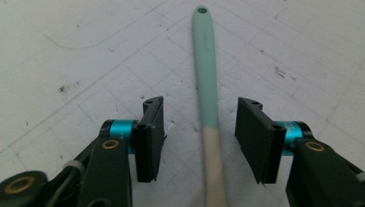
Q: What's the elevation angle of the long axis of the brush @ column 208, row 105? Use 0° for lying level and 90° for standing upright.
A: 0°
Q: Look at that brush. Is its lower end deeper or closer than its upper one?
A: Closer
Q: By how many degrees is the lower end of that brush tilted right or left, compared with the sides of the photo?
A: Right by 5°
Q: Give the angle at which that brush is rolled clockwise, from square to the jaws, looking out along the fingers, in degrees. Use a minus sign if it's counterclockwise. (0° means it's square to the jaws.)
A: -1
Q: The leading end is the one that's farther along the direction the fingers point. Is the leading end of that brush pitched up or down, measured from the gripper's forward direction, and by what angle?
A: Up by 46°
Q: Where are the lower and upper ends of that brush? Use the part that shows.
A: column 217, row 206 and column 199, row 5
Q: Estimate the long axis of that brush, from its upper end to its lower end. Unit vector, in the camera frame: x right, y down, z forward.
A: x=0.02, y=0.90, z=-0.44
